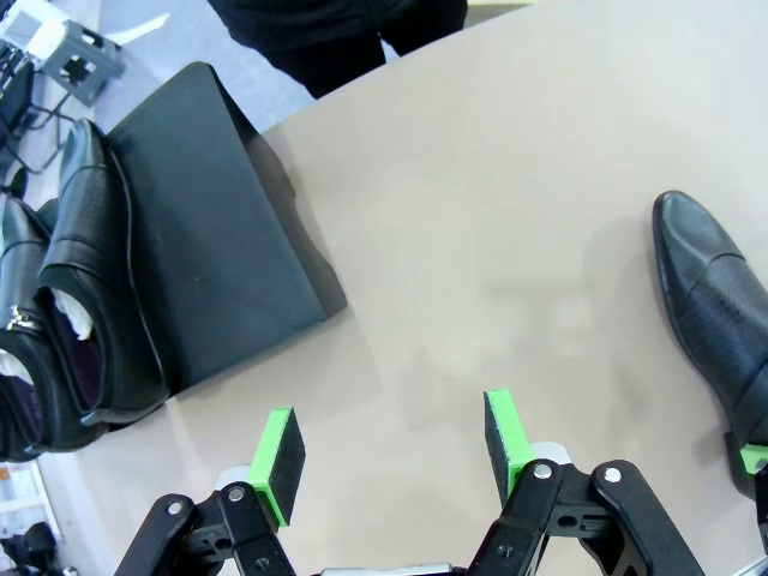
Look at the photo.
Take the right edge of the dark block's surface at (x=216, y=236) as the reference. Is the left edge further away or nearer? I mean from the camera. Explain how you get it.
Normal (right, down, forward): (-0.17, 0.12, -0.98)
Result: further away
